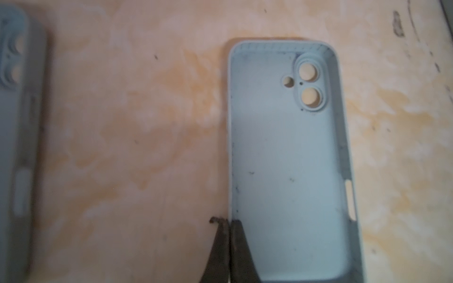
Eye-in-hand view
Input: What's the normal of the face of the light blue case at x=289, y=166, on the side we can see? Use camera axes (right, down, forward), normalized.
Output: (0.07, -0.11, -0.99)
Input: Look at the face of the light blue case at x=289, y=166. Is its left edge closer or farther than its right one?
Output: Closer
